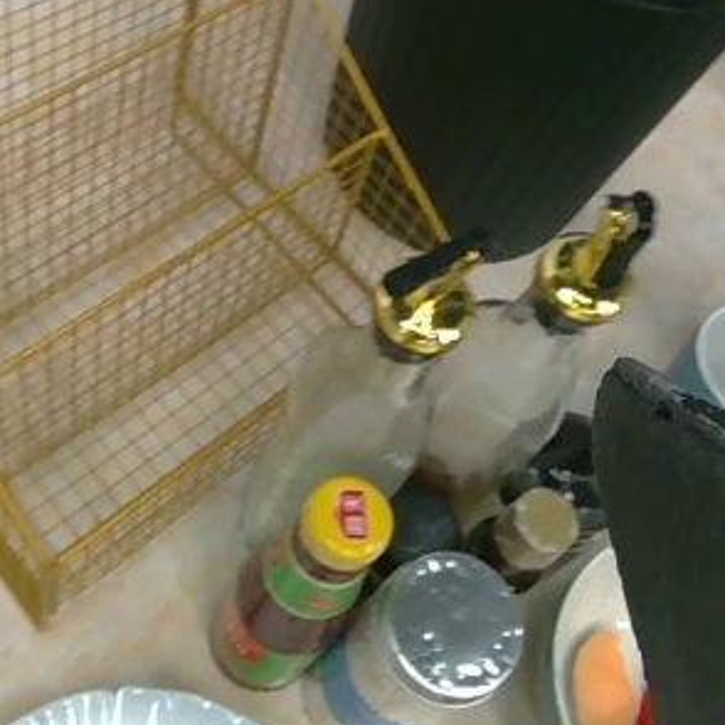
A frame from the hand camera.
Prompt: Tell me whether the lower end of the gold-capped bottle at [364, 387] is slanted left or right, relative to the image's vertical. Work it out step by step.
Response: Ends: lower [244, 543]; upper [482, 234]
Result: Left.

